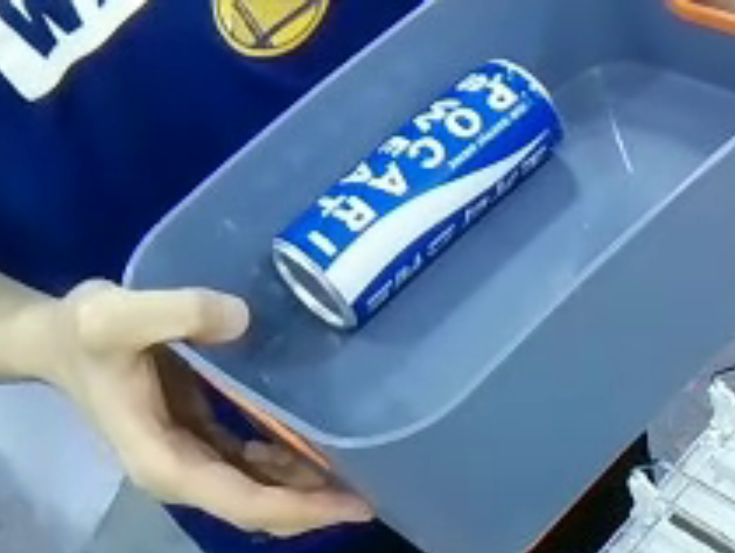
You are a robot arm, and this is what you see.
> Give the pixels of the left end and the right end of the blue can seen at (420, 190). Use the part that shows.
(299, 299) and (545, 87)
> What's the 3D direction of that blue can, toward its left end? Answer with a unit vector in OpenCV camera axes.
x=-0.70, y=0.66, z=-0.27
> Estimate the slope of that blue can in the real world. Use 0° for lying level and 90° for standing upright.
1 degree
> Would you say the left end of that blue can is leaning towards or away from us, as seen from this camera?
towards us
